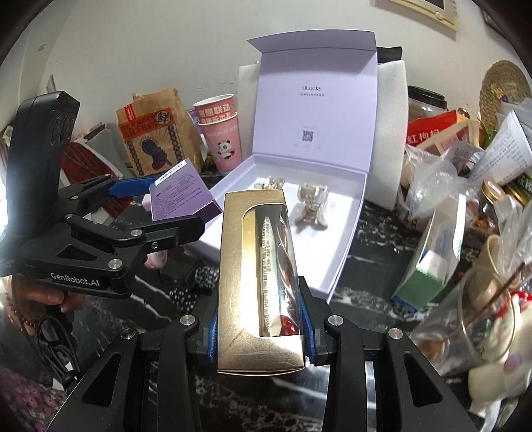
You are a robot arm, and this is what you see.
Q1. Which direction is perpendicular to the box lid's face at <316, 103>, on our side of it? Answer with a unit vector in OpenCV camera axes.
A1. [-0.51, 0.26, -0.82]

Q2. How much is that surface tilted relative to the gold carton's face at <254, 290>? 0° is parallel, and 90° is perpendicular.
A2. 60 deg

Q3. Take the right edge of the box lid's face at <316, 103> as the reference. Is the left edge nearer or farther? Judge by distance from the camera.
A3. Farther

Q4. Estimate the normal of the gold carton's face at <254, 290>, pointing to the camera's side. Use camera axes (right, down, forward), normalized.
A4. [-0.05, -0.63, -0.78]

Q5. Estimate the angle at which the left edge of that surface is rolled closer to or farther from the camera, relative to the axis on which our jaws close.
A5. Farther by 4 deg

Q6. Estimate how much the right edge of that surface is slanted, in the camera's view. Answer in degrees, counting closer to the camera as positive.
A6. 6

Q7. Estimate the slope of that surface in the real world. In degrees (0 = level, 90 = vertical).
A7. 9 deg

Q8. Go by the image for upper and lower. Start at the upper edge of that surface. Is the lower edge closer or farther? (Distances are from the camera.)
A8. Closer

